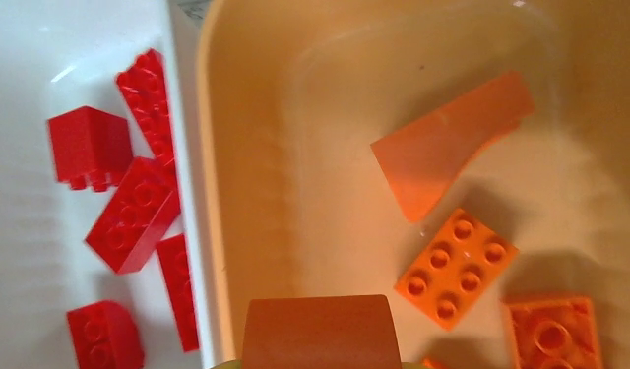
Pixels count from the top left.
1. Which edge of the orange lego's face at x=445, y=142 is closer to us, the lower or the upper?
the lower edge
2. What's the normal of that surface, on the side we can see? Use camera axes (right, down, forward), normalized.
(-0.29, -0.09, -0.95)
